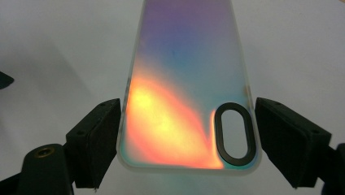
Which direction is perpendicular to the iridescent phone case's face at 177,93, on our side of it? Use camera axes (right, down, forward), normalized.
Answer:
(0.00, -0.45, -0.89)
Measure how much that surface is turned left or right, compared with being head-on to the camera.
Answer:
1 deg right.
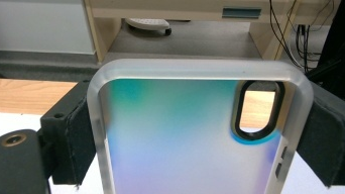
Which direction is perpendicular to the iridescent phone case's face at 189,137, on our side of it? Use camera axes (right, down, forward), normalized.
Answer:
(0.07, 0.51, -0.86)
